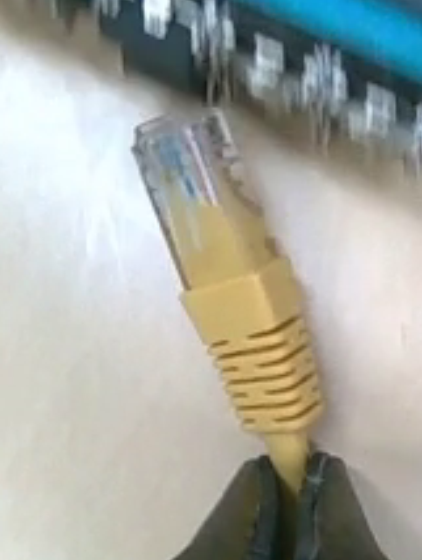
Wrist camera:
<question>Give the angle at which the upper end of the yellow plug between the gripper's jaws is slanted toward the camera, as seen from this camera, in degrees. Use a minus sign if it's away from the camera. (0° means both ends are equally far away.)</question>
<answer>6</answer>
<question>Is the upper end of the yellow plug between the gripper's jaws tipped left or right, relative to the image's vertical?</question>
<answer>Left</answer>
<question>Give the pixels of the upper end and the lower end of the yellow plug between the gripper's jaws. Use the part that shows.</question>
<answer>(175, 112) and (309, 486)</answer>
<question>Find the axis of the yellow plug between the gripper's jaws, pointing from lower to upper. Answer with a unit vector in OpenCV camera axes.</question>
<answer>x=-0.34, y=-0.94, z=-0.08</answer>
